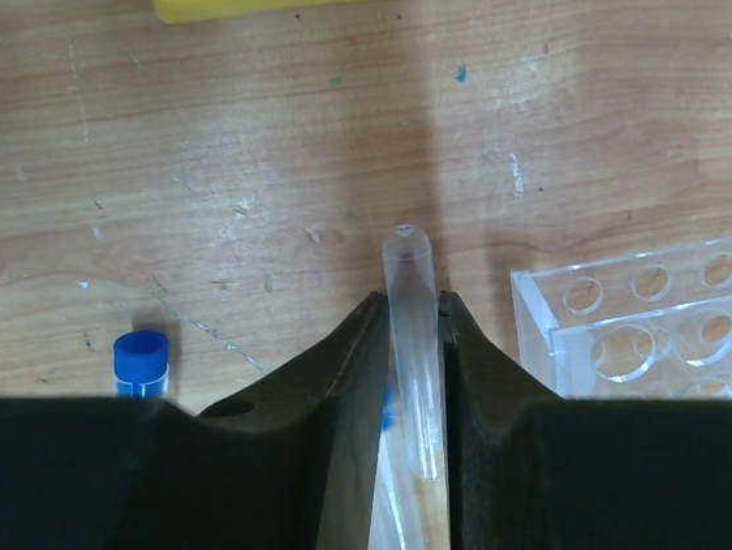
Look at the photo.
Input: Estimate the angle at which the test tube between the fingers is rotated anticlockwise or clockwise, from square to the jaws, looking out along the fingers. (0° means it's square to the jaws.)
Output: 4° anticlockwise
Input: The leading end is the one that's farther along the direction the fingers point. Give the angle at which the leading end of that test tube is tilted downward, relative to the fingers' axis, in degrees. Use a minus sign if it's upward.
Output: -61
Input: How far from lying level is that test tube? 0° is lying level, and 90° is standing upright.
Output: 1°
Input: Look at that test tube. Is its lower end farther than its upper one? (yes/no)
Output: yes
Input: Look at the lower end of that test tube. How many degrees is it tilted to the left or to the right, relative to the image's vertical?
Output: 4° right
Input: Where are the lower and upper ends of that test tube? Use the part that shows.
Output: (x=426, y=478) and (x=407, y=224)
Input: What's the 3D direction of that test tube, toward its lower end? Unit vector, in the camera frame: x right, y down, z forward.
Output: [0.10, 0.91, 0.41]
